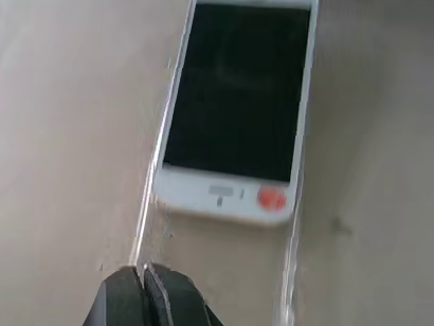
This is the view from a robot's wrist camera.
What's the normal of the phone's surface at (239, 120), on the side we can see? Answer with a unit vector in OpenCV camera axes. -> x=0.07, y=-0.52, z=-0.85
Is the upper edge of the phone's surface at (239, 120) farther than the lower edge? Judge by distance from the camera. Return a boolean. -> True
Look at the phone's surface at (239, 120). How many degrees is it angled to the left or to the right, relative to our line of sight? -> 8 degrees to the right.
